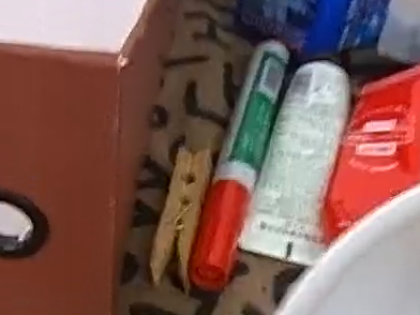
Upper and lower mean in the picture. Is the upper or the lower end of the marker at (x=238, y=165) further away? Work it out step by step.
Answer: Ends: upper (x=276, y=42); lower (x=202, y=290)
Axis, lower to upper (right, down, forward): x=0.21, y=-0.64, z=0.74
Result: the upper end
